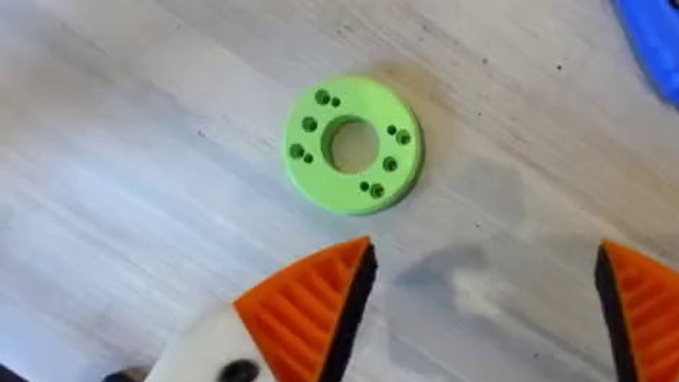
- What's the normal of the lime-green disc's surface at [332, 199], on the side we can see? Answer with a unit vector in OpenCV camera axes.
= x=-0.25, y=-0.09, z=-0.96
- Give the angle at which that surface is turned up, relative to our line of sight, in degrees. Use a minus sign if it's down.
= 4
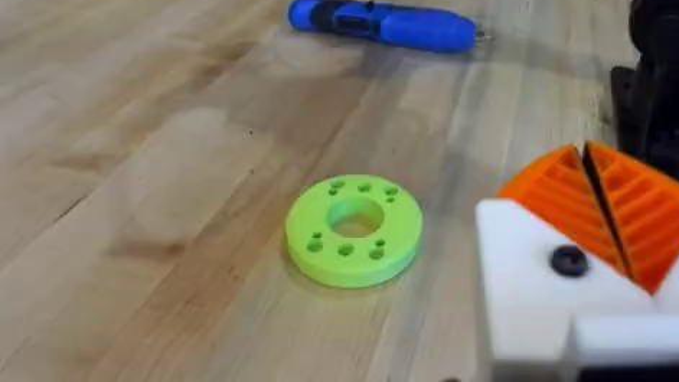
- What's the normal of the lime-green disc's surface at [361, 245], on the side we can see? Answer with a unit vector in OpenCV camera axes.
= x=-0.03, y=-0.73, z=-0.69
